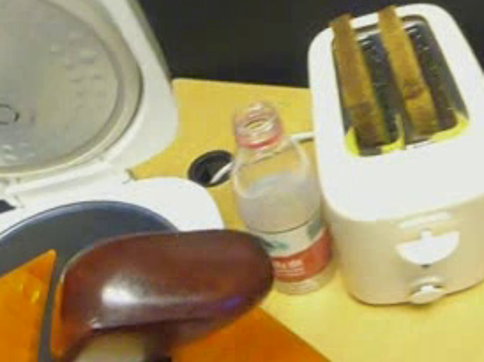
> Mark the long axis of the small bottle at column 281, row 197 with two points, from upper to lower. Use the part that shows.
column 246, row 104 and column 312, row 290
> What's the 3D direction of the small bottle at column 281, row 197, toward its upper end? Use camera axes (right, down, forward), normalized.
x=-0.27, y=-0.73, z=-0.62
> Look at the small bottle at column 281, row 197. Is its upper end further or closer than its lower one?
closer
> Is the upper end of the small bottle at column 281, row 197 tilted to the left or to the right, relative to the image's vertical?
left
